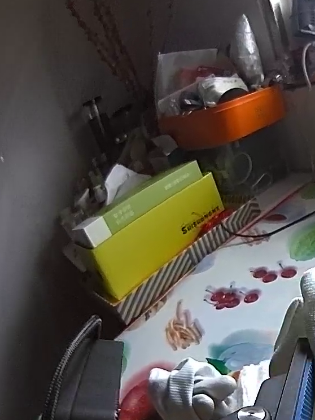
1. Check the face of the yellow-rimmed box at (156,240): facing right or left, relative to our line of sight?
Right.
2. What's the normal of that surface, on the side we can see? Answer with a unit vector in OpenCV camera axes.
[0.45, 0.05, -0.89]
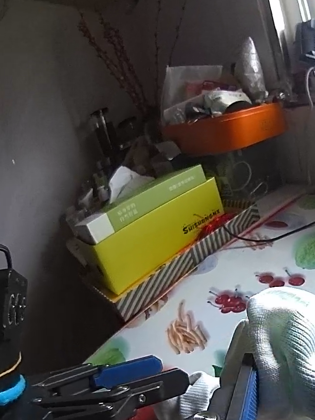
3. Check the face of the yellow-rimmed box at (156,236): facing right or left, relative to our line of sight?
Right.
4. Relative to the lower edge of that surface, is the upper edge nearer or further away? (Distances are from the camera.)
Nearer.
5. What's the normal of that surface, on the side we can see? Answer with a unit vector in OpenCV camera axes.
[0.48, 0.07, -0.87]
